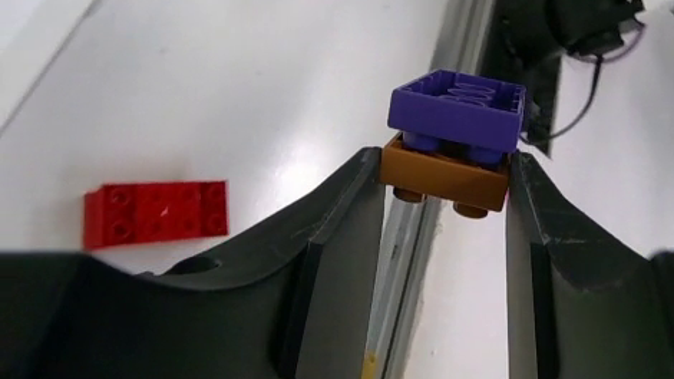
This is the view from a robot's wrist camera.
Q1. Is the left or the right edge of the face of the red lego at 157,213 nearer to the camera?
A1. Left.

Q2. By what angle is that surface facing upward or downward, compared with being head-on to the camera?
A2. Up by 6°.

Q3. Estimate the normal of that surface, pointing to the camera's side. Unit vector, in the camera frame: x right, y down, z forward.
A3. [0.53, -0.13, -0.84]

